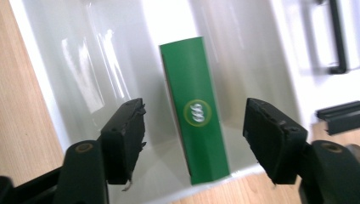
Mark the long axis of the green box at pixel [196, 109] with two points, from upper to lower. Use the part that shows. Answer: [180, 40] and [213, 180]
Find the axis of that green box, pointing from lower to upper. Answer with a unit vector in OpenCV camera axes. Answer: [-0.23, -0.97, -0.05]
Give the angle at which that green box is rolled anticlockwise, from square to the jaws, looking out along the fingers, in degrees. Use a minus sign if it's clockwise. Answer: 14
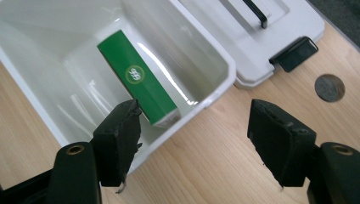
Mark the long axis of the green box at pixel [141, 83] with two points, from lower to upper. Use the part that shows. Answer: [171, 125] and [108, 37]
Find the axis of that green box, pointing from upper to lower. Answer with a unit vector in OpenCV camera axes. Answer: [0.59, 0.79, -0.16]
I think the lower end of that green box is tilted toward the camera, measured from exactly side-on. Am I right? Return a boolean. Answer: true
